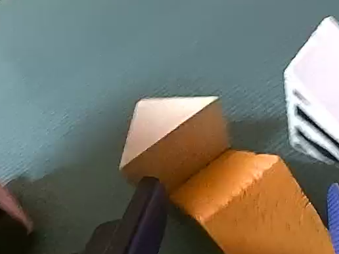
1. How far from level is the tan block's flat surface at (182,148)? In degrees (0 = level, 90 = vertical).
69 deg
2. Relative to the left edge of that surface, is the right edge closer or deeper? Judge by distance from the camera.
deeper
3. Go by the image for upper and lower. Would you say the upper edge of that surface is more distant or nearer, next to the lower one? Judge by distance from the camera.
nearer
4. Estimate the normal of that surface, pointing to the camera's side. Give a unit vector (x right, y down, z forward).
(0.40, 0.35, -0.85)
